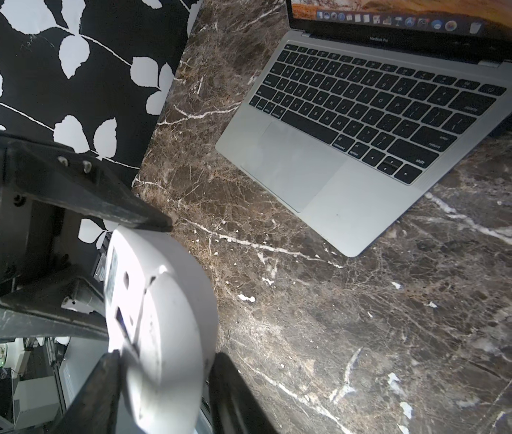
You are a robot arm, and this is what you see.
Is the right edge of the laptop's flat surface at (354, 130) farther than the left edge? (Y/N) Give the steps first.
Normal (right, down, forward): x=-0.46, y=-0.20, z=-0.86
Result: N
